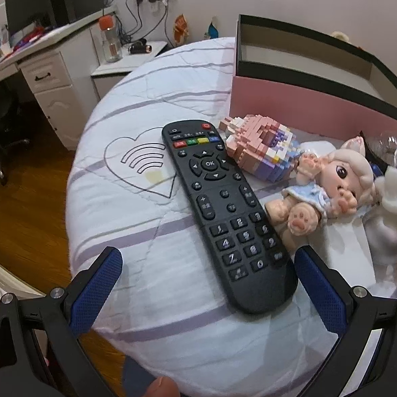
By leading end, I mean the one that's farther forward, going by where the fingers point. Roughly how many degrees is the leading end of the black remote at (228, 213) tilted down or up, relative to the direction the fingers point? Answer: 42° up
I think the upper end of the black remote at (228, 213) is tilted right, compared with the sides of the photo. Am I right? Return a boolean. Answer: False
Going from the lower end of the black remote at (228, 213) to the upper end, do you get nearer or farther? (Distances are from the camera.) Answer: Farther
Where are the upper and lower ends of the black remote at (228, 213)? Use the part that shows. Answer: (182, 117) and (271, 310)
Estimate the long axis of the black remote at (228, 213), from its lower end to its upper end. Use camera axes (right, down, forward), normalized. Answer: x=-0.32, y=-0.81, z=0.48
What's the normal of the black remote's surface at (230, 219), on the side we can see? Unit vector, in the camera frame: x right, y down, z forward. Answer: x=0.01, y=-0.50, z=-0.86
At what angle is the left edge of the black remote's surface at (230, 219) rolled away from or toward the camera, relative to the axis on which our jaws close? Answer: 2° toward
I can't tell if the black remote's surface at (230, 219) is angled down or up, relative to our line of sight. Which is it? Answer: Up
